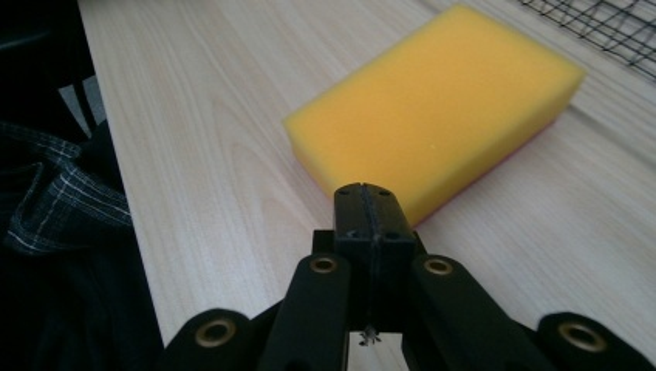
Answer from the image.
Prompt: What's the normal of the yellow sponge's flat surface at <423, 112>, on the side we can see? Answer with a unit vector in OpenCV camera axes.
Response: (-0.19, -0.42, -0.88)

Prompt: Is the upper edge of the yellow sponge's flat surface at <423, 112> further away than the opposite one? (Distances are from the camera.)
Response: yep

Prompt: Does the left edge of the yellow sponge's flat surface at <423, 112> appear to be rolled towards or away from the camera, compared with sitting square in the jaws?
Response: away from the camera

